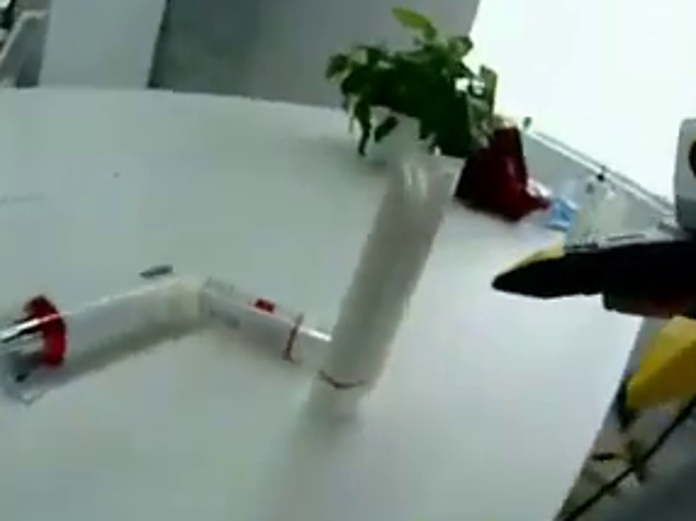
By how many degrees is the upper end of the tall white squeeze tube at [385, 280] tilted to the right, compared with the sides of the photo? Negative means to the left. 21
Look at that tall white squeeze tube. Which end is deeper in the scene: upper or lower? the lower end
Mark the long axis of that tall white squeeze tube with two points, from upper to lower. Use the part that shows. [432, 151] and [334, 408]
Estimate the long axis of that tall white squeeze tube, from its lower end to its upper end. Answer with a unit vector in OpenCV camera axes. x=0.30, y=-0.88, z=-0.37
